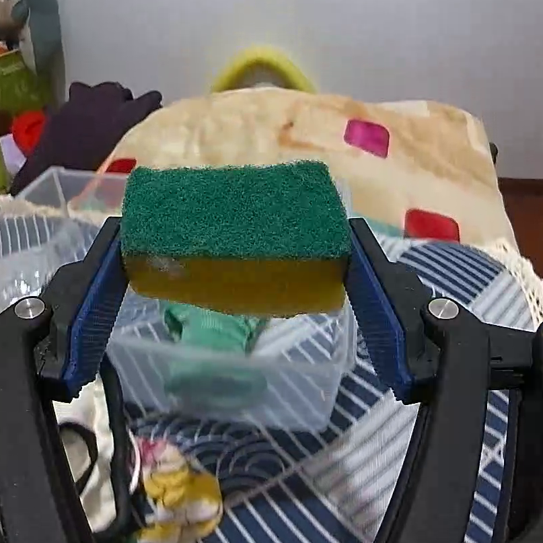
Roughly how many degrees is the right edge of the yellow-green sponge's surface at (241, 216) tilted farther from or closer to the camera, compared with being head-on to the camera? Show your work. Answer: Normal (right, down, forward): x=0.10, y=-0.48, z=-0.87
Result: 3 degrees farther
